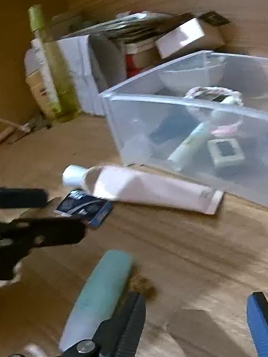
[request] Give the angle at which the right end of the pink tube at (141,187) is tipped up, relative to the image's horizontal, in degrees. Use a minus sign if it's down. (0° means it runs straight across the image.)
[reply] -10
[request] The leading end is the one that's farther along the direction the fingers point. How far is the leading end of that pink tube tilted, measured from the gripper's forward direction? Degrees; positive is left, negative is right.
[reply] 75
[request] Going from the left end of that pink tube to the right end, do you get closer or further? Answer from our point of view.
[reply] Closer
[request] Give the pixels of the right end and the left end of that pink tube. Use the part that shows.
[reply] (222,203) and (61,174)
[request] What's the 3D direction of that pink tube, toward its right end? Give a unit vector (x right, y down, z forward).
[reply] x=0.87, y=0.15, z=-0.47
